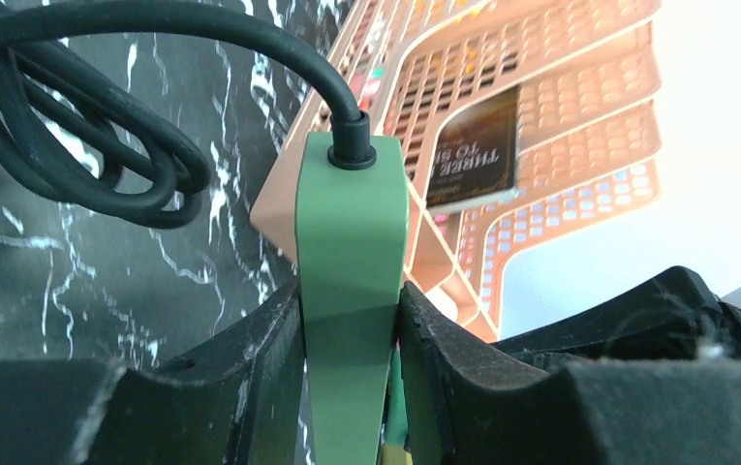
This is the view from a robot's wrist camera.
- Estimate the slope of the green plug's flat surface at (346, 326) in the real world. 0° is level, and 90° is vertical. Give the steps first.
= Normal (right, down, forward): (0.02, 0.53, -0.84)
Up: (0.86, -0.12, -0.49)
Result: 68°
